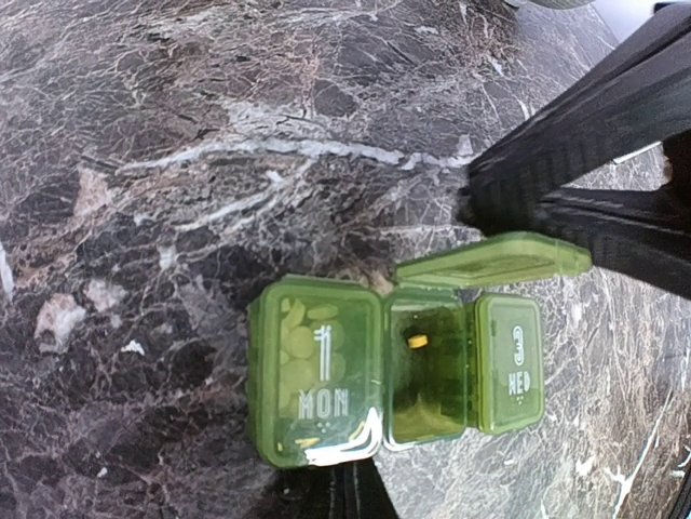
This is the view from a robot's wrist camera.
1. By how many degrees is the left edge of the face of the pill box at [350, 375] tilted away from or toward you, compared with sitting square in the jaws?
Toward by 22°
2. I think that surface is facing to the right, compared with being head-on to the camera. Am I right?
Yes
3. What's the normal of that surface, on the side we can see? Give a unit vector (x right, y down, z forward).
(0.38, -0.21, -0.90)
